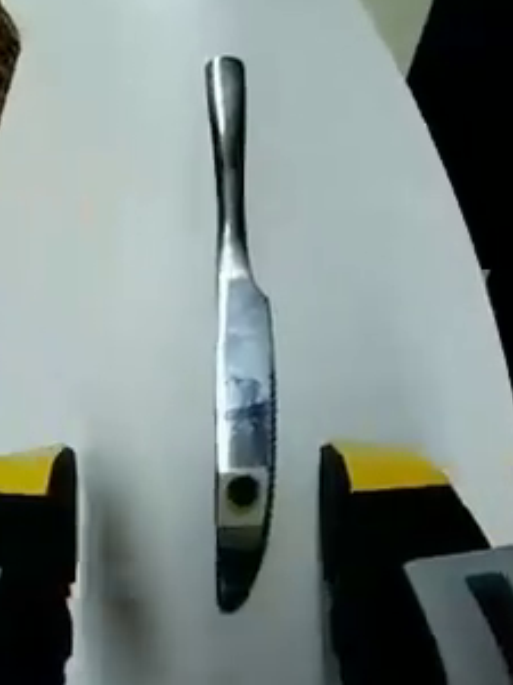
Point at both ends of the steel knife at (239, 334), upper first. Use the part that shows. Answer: (220, 56) and (245, 610)
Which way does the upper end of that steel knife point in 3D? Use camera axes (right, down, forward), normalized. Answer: (-0.06, -0.95, 0.30)
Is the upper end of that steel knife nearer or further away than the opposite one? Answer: Further away
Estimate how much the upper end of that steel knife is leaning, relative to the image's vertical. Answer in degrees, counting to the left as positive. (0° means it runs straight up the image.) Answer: 3
